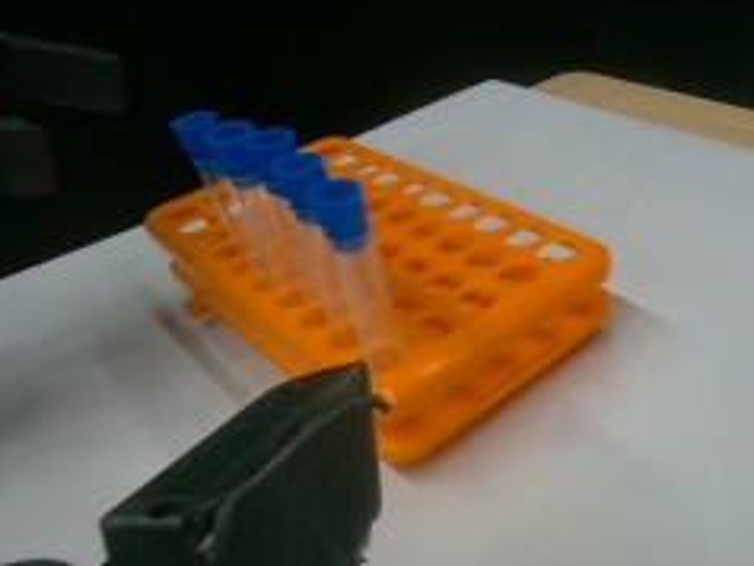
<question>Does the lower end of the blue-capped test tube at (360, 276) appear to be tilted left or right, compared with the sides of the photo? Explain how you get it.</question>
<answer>Ends: lower (390, 367); upper (328, 179)
Result: right</answer>
